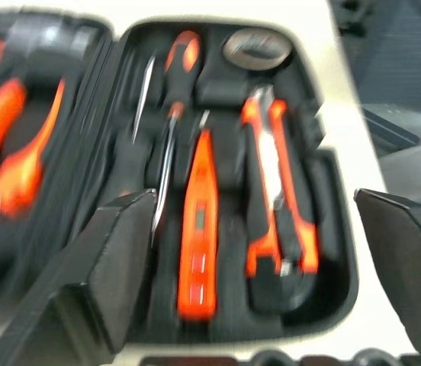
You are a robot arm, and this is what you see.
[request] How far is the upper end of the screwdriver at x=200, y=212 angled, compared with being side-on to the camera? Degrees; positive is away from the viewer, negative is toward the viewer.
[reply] 34
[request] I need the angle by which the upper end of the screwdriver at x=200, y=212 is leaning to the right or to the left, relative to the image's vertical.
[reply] right by 3°
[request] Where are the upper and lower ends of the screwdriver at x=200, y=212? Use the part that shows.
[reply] x=206, y=110 and x=195, y=319
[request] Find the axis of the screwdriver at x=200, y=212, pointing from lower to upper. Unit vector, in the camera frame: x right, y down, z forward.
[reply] [0.03, -0.81, 0.59]
